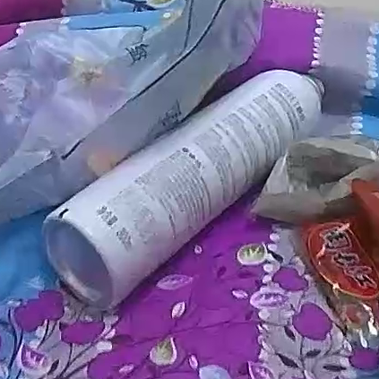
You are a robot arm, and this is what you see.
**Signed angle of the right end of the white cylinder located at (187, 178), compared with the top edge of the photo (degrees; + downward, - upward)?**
-39

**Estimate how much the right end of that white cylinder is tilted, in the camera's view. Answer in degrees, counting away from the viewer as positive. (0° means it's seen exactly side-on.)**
40

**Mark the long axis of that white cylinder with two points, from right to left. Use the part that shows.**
(317, 81) and (64, 283)

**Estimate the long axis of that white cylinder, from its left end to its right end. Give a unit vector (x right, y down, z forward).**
[0.63, -0.50, 0.60]

